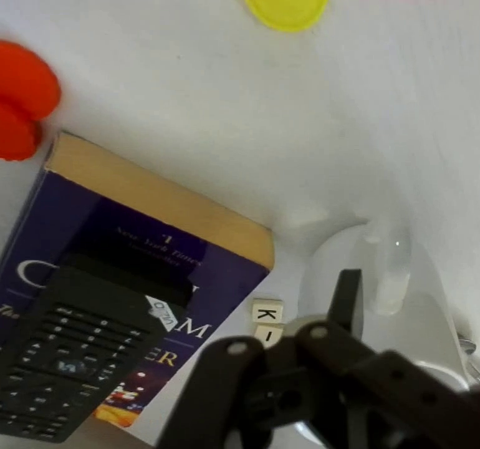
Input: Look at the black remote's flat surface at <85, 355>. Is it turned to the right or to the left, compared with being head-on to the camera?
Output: Left
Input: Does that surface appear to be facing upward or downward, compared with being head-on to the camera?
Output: Down
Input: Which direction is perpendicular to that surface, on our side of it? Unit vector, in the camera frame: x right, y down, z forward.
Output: x=-0.11, y=0.65, z=-0.75
